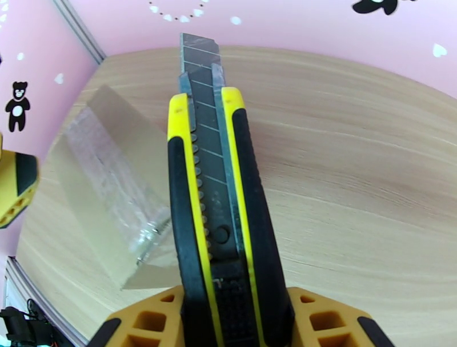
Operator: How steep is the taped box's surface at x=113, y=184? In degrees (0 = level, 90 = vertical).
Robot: 1°
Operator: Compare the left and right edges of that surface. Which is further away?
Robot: Left
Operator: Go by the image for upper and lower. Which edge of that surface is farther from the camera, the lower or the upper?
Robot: Upper
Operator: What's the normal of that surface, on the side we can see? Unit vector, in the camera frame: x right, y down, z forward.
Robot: x=-0.23, y=-0.39, z=-0.89
